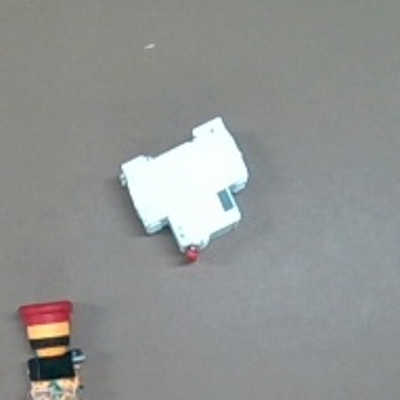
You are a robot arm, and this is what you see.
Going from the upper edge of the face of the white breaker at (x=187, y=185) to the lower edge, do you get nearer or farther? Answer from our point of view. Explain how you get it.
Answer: Normal (right, down, forward): [0.02, -0.18, -0.98]
Result: Nearer.
